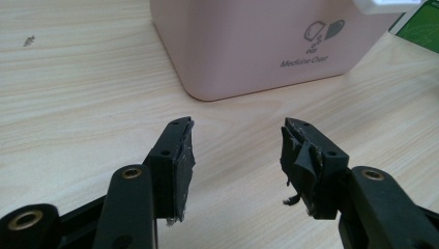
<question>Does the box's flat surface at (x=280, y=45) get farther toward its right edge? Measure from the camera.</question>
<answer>Yes.</answer>
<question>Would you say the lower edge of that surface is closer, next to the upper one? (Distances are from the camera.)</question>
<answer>No.</answer>
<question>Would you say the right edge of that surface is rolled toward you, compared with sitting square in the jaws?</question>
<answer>No.</answer>
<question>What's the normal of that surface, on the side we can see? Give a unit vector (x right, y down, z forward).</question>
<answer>x=0.39, y=0.80, z=-0.46</answer>
